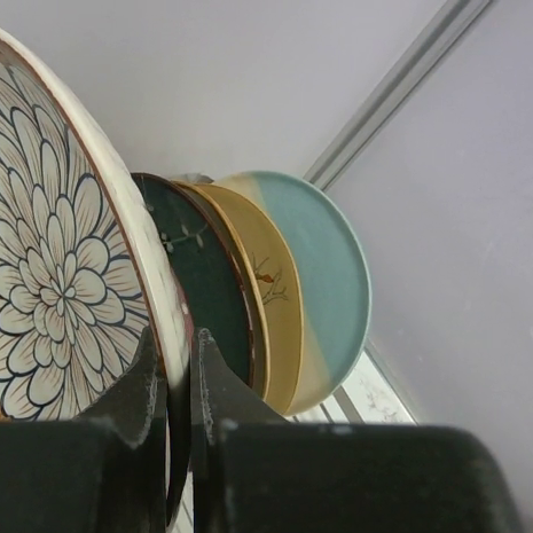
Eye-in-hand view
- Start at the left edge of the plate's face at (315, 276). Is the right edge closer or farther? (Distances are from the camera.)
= closer
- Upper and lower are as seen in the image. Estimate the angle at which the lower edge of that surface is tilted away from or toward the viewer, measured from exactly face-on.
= 0°
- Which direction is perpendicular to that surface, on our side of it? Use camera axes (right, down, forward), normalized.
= (-0.43, -0.02, -0.90)
